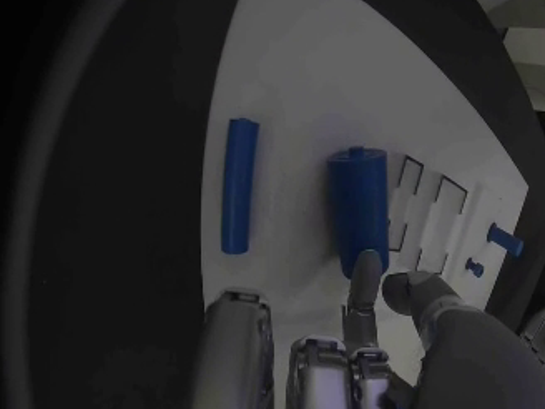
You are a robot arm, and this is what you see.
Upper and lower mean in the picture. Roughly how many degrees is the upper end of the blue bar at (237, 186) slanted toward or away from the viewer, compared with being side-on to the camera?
7° toward.
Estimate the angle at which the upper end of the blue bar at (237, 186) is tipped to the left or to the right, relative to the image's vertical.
4° right.
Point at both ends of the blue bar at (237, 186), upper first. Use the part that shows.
(245, 118) and (235, 253)
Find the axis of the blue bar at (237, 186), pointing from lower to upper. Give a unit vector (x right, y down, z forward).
x=0.10, y=-0.98, z=-0.16
